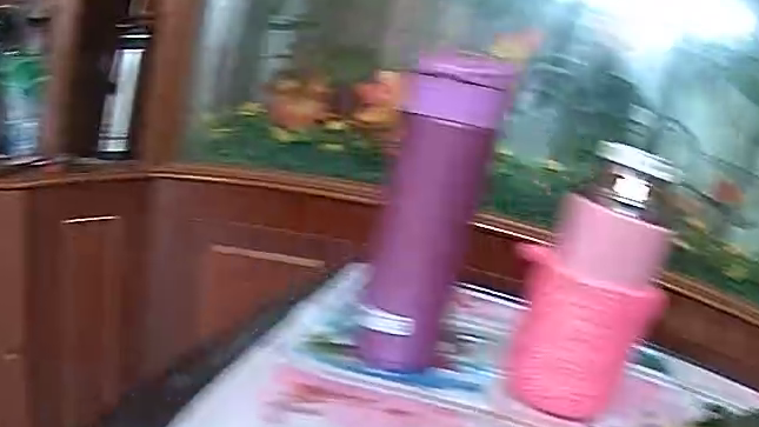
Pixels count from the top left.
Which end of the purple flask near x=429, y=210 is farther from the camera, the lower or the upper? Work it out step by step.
Ends: upper x=469, y=53; lower x=392, y=370
Axis, lower to upper (right, down, forward): x=0.18, y=-0.97, z=-0.16
Result: the lower end

